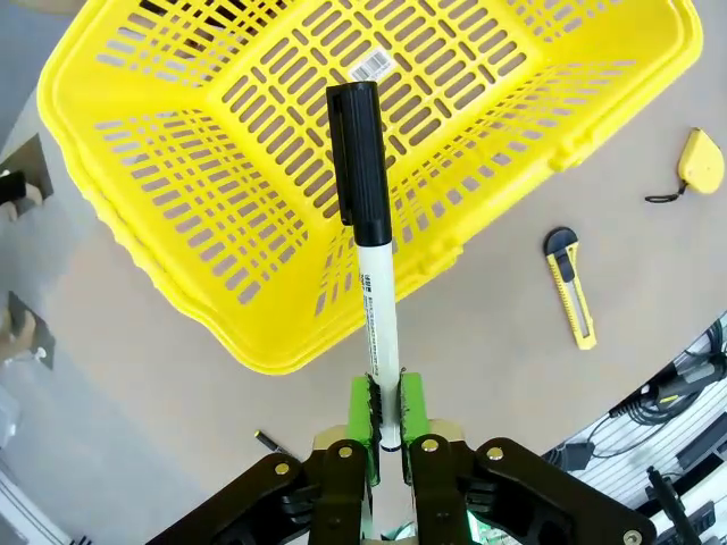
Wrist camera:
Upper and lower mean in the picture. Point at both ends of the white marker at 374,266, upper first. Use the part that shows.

348,83 and 397,449

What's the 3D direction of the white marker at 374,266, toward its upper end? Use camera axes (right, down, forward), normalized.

x=-0.13, y=-0.93, z=-0.33

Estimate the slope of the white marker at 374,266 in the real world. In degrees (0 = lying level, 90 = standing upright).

1 degree

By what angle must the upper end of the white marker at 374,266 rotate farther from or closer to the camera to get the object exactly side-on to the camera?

Turn it 23 degrees farther from the camera

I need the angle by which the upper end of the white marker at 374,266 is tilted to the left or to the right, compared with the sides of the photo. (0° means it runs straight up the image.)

8 degrees left

